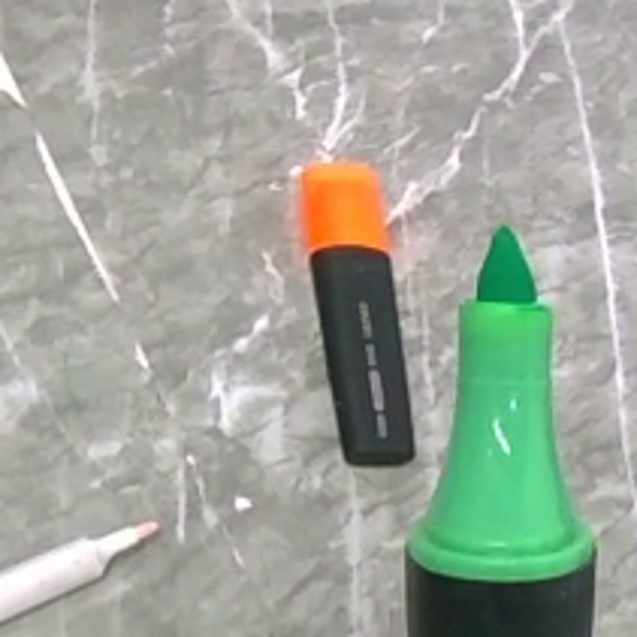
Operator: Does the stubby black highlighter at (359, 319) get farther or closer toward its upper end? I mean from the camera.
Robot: Farther.
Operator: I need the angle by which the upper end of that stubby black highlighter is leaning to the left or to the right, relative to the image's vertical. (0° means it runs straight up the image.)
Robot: To the left by 8 deg.
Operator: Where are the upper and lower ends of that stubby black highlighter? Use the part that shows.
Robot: (337, 162) and (379, 466)
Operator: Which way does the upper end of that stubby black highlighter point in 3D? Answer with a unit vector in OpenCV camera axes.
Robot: [-0.09, -0.88, 0.47]
